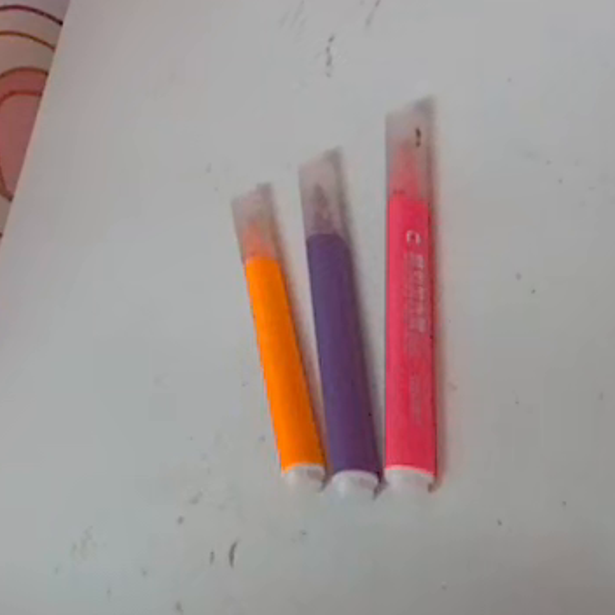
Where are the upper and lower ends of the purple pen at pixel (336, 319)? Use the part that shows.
(315, 154) and (358, 494)
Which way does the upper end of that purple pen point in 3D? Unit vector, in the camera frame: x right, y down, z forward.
[-0.08, -0.82, 0.57]
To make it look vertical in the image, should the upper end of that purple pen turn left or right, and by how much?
turn it 7° right
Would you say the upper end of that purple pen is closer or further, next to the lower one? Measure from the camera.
further
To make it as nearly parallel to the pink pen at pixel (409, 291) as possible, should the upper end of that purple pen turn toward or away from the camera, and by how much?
turn it 7° toward the camera
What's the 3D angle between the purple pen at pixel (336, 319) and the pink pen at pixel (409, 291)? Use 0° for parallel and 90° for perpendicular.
11°
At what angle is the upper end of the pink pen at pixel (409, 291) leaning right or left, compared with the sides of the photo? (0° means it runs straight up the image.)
0°
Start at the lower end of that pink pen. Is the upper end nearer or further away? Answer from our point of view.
further away
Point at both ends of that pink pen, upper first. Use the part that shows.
(408, 102) and (410, 492)
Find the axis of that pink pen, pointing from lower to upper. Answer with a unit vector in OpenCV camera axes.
[0.07, -0.89, 0.46]
